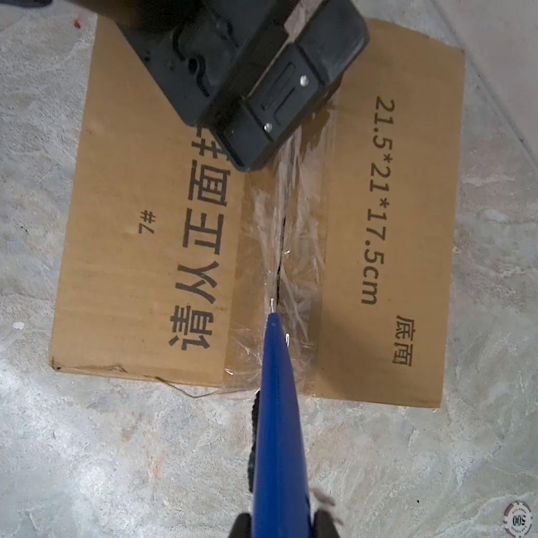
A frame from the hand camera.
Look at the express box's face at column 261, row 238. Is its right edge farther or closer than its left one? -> Farther.
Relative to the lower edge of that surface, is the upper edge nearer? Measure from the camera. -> No.
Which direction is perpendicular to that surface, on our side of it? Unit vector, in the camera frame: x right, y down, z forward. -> x=0.18, y=-0.21, z=-0.96
